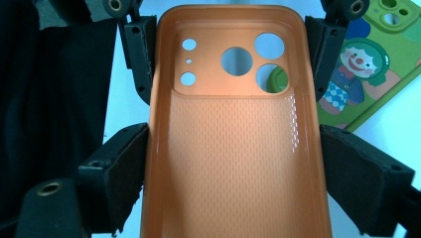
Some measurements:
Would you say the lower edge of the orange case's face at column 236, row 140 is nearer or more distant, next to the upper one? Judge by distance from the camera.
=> Nearer
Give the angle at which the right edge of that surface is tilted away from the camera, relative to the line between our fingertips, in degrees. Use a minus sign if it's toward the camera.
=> -1
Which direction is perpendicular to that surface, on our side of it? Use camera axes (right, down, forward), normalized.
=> (-0.02, -0.30, -0.95)
